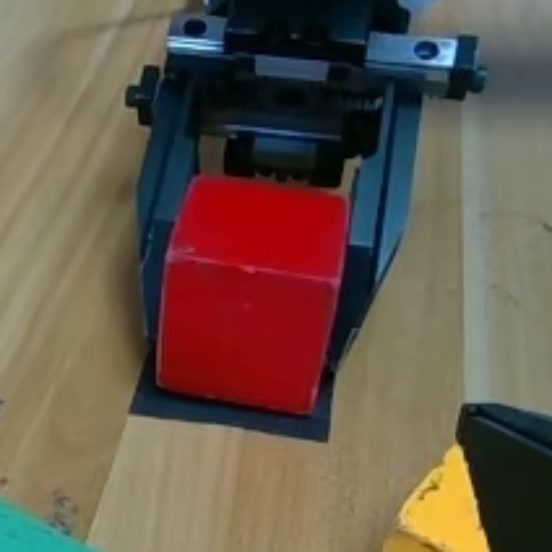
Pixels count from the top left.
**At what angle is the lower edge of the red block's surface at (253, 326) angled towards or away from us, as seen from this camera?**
35 deg away from us

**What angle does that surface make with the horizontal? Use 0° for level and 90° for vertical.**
88 deg

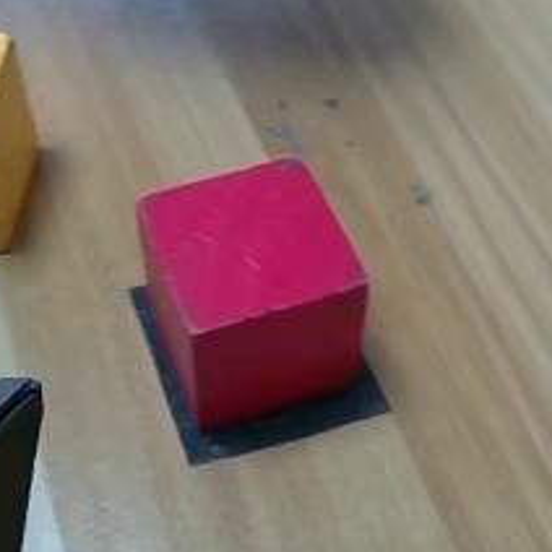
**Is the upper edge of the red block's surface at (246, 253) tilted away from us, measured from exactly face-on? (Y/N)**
Y

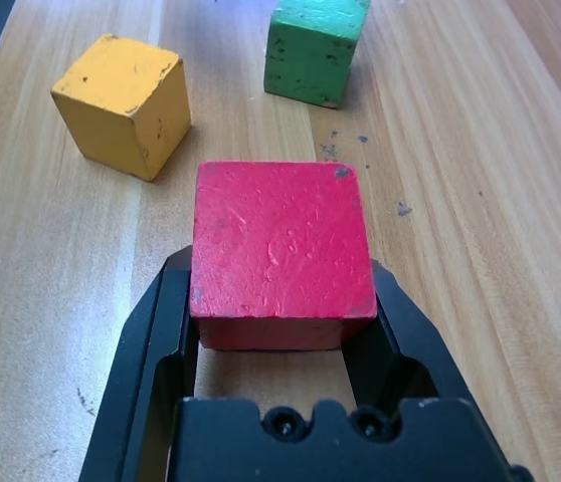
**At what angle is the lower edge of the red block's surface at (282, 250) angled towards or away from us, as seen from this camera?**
23 deg towards us

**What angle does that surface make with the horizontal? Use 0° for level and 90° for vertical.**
5 deg

